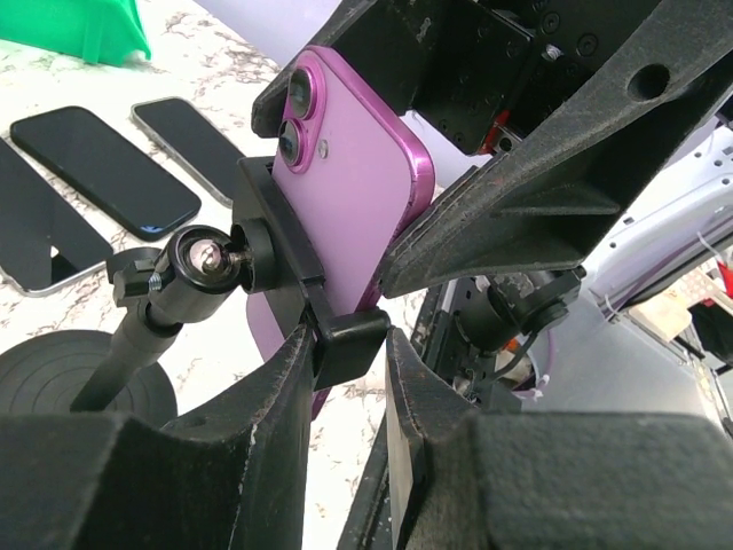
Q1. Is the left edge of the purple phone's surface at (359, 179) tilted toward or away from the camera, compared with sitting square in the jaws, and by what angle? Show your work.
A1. Normal (right, down, forward): [-0.78, 0.16, -0.60]
Line between the fingertips: [1.00, 0.00, -0.01]
Result: away from the camera by 51°

